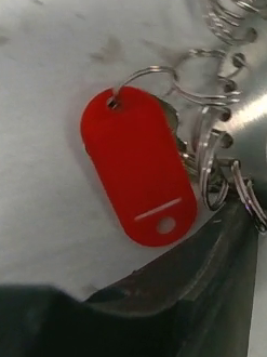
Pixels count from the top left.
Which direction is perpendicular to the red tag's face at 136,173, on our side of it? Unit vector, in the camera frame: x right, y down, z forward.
x=0.17, y=0.27, z=-0.95
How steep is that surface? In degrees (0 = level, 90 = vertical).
1°
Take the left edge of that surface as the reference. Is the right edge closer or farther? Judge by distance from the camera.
Farther
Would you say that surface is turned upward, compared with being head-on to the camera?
No
